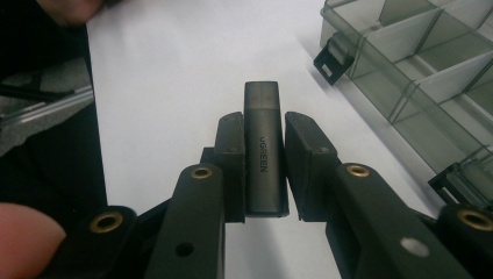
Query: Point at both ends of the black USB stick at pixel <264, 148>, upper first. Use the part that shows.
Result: <258, 81> and <270, 216>
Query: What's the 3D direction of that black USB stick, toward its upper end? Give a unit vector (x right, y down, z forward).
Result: x=-0.04, y=-0.86, z=0.51
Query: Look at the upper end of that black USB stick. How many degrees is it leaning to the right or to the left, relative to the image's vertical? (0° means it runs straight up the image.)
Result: To the left by 5°.
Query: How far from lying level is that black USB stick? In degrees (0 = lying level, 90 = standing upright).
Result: 0°.
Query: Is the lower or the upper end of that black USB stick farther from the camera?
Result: The upper end.
